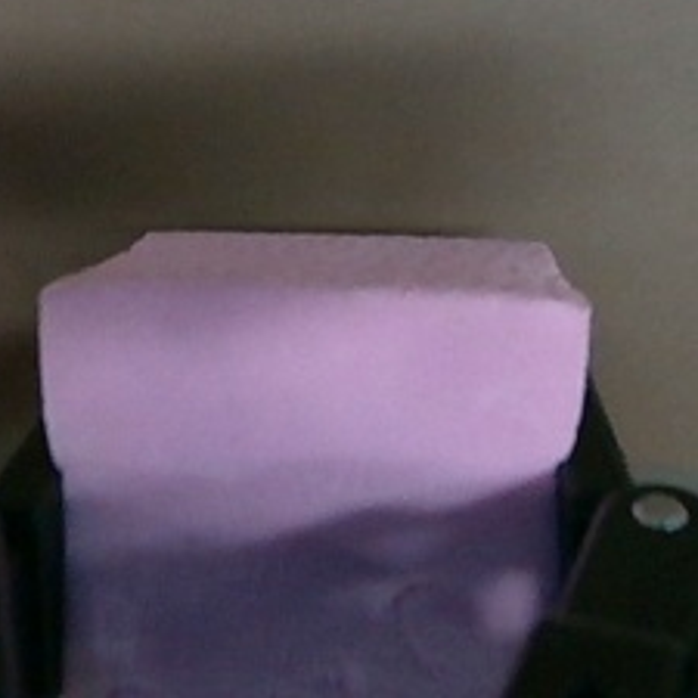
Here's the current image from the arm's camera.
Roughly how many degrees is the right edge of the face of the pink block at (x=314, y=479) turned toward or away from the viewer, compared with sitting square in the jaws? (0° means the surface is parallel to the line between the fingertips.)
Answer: 3° toward the viewer
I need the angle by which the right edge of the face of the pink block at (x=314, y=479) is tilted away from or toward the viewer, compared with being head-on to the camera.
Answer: 7° toward the viewer
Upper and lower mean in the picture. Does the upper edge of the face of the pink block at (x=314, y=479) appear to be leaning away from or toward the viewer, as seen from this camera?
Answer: toward the viewer
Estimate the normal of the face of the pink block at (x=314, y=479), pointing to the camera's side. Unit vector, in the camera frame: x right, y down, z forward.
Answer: (-0.09, 0.25, -0.96)
